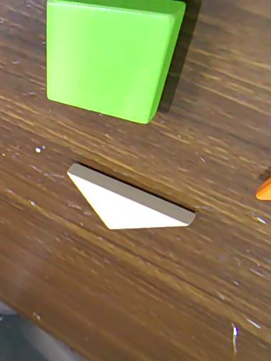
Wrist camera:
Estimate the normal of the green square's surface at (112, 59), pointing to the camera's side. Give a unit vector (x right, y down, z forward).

(-0.43, 0.65, -0.62)

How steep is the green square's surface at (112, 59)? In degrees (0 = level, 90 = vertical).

0 degrees

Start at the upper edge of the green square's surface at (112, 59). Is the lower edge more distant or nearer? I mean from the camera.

More distant

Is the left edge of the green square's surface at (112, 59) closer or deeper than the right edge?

Deeper

